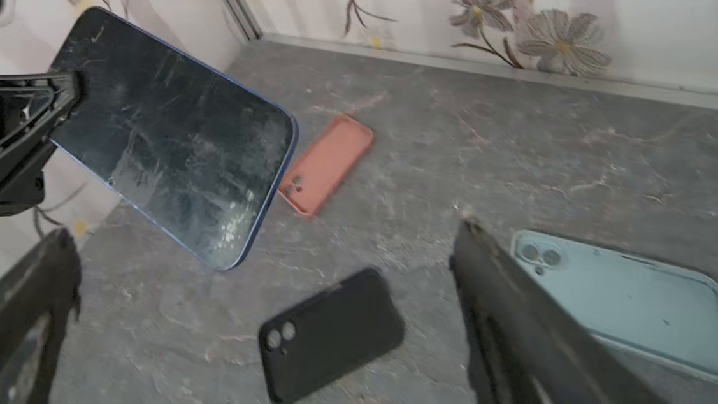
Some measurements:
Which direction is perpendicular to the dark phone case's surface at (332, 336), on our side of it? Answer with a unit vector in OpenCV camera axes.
[-0.30, -0.51, -0.81]

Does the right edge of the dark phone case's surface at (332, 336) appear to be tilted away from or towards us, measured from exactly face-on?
towards

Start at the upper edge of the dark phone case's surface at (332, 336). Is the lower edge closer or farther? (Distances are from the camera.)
closer

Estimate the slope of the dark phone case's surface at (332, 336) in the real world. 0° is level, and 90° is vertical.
1 degree

